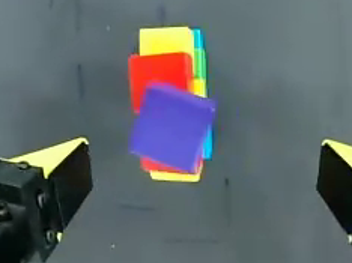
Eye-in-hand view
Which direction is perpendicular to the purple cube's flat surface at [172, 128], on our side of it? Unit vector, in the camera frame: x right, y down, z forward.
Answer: x=-0.15, y=0.35, z=-0.92
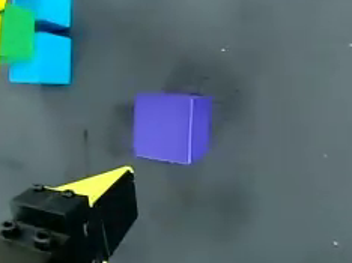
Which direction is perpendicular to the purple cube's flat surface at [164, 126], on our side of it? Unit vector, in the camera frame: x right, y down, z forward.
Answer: x=-0.35, y=0.14, z=-0.93
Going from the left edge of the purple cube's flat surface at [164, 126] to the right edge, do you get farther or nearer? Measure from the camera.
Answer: nearer
